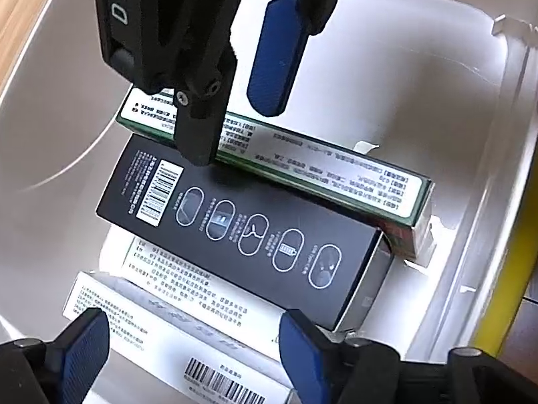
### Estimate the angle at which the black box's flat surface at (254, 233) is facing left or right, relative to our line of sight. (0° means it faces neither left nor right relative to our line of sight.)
left by 21 deg

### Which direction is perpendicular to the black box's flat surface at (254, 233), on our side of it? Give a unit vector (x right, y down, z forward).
x=-0.33, y=-0.20, z=-0.92

